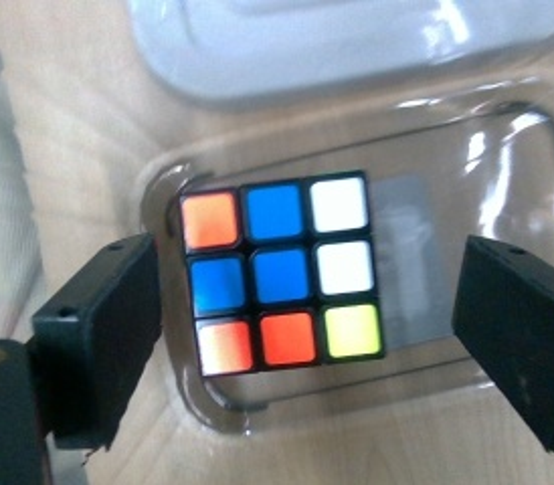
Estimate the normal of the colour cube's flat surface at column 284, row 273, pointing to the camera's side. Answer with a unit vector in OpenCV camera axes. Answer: x=-0.02, y=0.03, z=-1.00
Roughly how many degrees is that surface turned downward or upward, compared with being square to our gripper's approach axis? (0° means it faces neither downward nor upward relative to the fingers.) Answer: 16 degrees upward
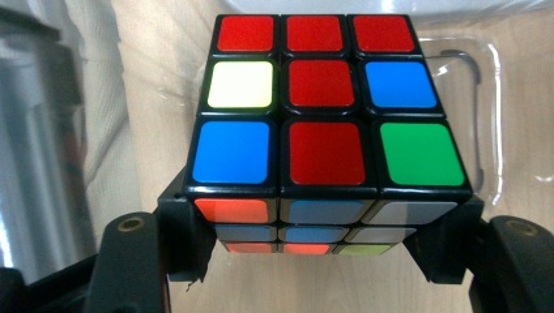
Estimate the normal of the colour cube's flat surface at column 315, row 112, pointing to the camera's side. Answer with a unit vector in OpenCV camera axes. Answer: x=-0.02, y=-0.43, z=-0.90
